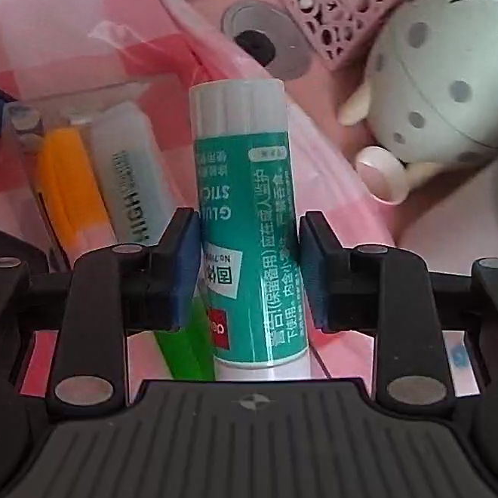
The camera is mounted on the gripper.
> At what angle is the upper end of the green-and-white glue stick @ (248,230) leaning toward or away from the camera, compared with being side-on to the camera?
toward by 9 degrees
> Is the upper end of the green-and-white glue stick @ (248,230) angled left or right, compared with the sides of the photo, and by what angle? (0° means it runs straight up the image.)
left by 5 degrees
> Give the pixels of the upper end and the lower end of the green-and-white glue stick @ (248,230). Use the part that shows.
(235,78) and (263,380)
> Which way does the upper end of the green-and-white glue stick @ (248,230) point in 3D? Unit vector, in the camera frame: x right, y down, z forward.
[-0.09, -0.98, -0.18]
